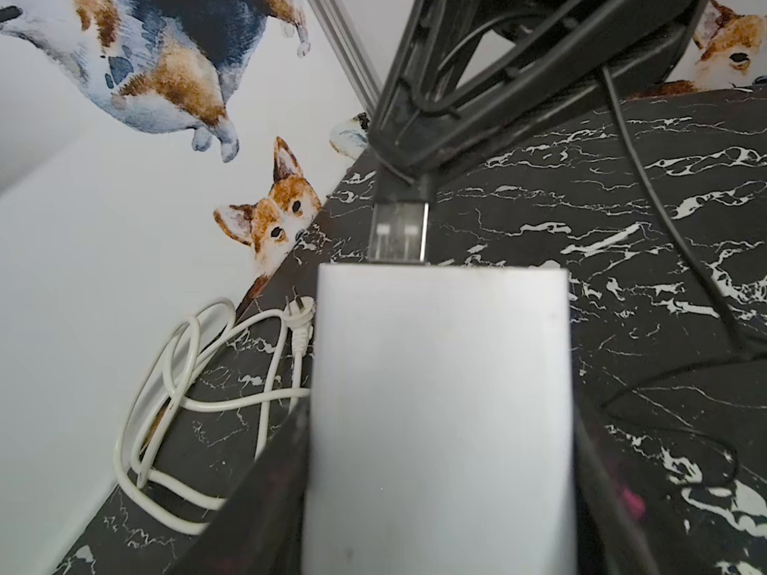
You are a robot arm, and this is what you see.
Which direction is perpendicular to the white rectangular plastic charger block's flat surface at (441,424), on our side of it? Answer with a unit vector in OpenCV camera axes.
(-0.17, 0.10, -0.98)
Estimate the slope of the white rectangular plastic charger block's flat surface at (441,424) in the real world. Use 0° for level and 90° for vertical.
49 degrees
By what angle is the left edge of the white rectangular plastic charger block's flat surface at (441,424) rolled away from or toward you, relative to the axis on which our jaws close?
2 degrees away from me
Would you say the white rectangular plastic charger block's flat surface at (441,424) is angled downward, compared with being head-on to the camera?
yes
